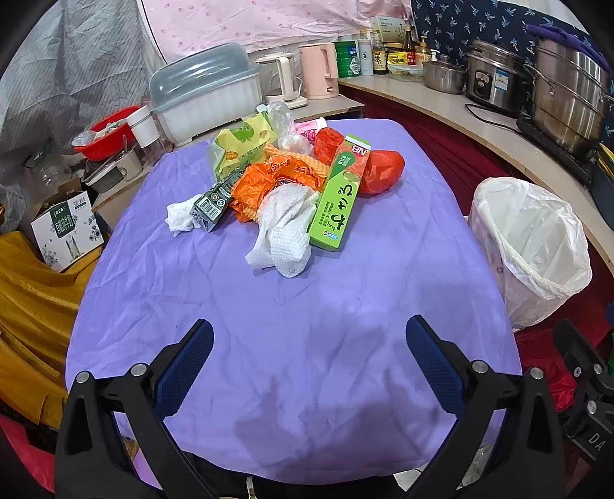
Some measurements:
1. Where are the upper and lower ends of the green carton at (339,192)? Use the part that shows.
(358,137) and (319,247)
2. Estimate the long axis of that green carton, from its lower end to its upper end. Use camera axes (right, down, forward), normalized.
(0.34, -0.92, 0.20)
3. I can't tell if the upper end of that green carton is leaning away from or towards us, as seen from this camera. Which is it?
away
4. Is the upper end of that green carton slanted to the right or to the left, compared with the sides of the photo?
right
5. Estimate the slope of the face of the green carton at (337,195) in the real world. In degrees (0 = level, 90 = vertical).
32°
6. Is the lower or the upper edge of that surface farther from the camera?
upper
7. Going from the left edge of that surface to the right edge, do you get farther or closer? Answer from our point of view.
farther
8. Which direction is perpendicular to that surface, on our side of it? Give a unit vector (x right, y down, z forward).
(0.14, -0.16, -0.98)
